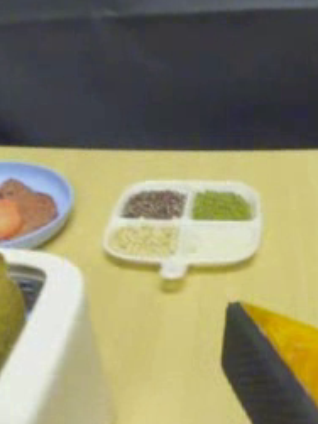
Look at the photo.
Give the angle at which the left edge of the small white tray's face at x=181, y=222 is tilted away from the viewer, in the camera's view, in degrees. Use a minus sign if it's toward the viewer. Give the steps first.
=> Normal (right, down, forward): x=-0.06, y=-0.81, z=-0.59
Result: 4
